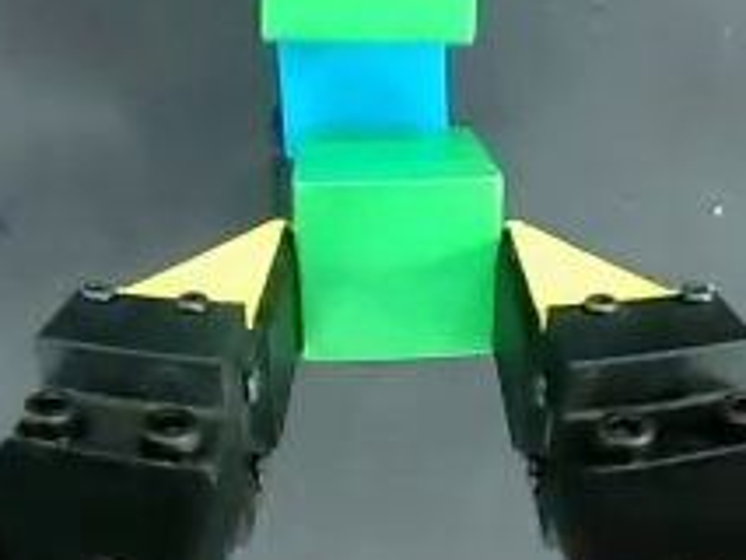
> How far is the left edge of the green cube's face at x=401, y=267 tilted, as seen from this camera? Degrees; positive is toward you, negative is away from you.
4
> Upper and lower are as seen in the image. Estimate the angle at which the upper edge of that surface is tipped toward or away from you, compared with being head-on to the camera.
26 degrees toward me
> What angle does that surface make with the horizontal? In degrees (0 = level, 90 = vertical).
2 degrees
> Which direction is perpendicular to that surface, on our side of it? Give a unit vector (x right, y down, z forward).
x=0.02, y=0.46, z=-0.89
